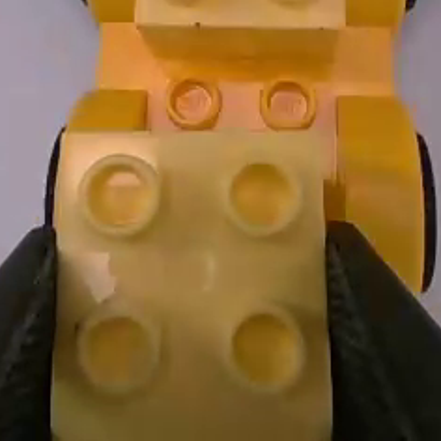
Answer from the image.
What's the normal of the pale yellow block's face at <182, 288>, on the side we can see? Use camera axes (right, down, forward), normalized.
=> x=0.02, y=-0.06, z=-1.00
